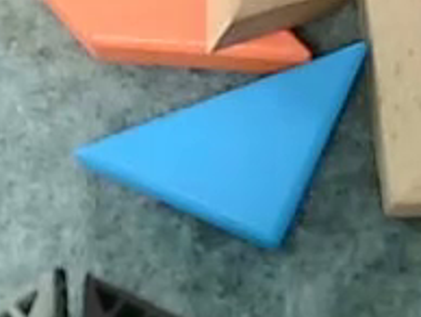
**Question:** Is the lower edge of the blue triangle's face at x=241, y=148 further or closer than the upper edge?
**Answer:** Closer

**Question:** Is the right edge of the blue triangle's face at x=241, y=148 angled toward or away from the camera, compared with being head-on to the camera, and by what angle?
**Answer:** 2 degrees toward the camera

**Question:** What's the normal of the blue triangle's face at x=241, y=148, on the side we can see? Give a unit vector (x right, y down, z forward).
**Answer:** (-0.07, -0.29, -0.96)

